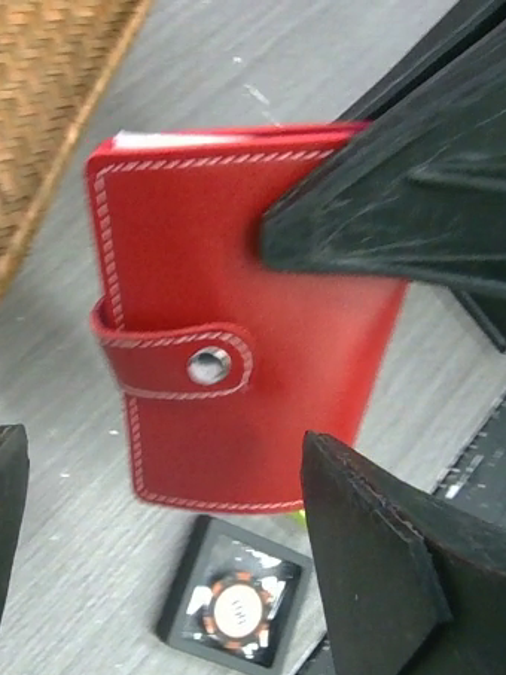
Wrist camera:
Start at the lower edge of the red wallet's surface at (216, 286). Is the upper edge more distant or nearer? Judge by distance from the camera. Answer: Nearer.
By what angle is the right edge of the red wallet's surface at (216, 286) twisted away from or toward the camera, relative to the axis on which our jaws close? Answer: Toward the camera by 5°.
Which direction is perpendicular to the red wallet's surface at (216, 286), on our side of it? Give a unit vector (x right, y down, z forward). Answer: x=0.03, y=0.54, z=-0.84
